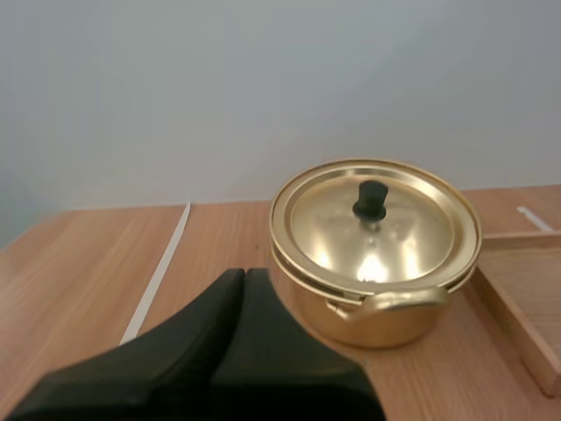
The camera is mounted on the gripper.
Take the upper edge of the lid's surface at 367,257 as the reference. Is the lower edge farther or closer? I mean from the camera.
closer
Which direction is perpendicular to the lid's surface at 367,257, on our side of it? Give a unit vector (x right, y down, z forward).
x=-0.09, y=-0.76, z=-0.64
